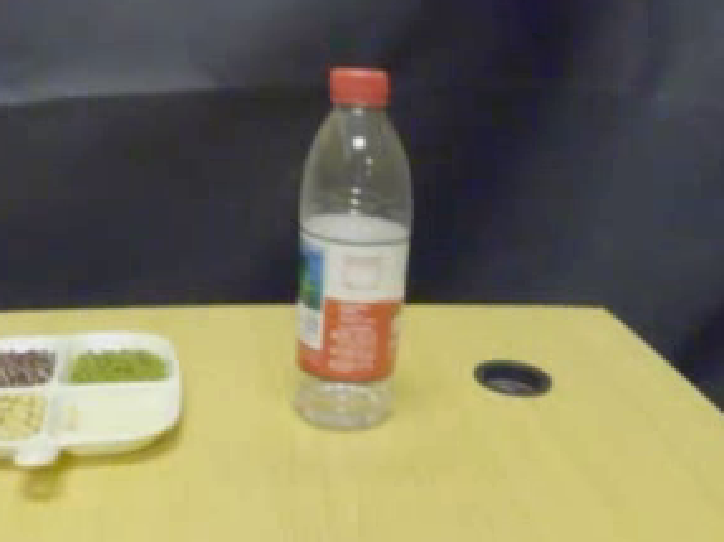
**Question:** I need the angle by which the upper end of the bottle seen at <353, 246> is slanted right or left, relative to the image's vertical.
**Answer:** right by 2 degrees

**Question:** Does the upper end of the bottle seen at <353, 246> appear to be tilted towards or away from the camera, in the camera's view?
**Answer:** towards the camera

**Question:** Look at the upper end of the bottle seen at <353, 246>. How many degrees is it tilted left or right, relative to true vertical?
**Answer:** right by 3 degrees

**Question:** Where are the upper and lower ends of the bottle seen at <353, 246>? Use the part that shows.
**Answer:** <355, 68> and <340, 426>

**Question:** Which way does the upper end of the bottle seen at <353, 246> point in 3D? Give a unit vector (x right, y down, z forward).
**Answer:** (0.06, -0.98, -0.20)

